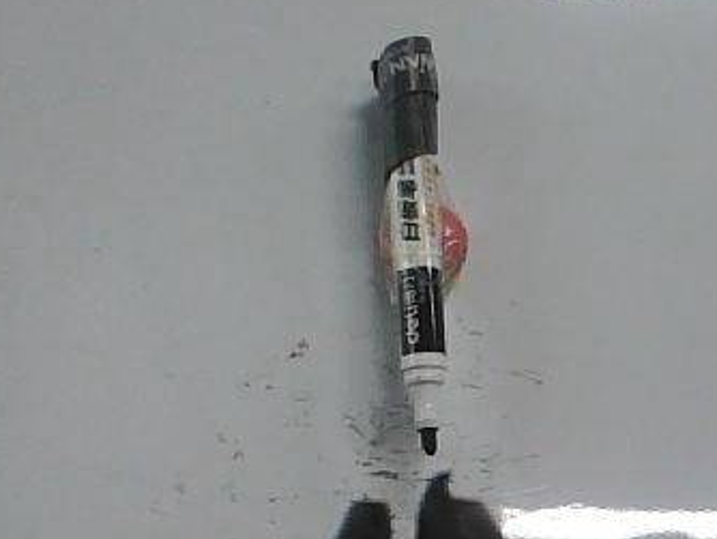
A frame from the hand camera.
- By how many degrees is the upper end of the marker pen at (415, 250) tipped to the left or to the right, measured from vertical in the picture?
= 4 deg left
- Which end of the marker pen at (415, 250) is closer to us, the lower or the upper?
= lower
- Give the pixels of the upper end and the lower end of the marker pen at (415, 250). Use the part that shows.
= (402, 37) and (428, 454)
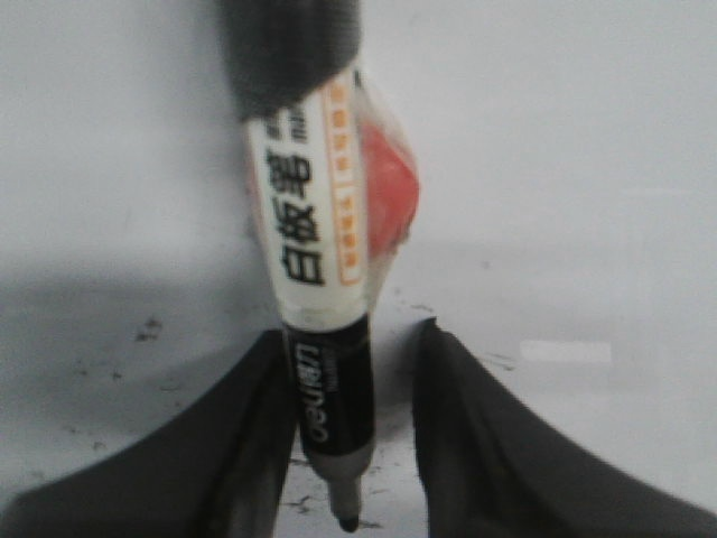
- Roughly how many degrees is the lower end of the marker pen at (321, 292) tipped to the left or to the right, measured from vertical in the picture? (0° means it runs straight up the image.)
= 7 deg right
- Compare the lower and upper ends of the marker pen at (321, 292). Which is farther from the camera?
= lower
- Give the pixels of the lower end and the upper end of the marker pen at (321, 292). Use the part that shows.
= (350, 531) and (294, 70)
